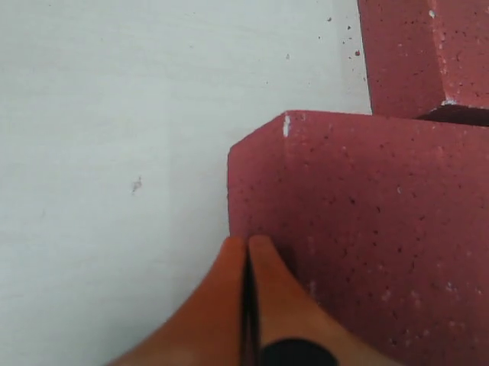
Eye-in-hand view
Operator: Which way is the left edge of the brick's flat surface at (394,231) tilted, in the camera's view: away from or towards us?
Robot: towards
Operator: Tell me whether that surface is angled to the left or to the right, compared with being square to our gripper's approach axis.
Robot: right
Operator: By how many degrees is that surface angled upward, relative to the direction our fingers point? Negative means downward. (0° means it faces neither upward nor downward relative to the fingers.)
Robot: 30
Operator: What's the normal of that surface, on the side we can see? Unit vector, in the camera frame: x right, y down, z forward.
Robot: [0.37, -0.11, -0.92]
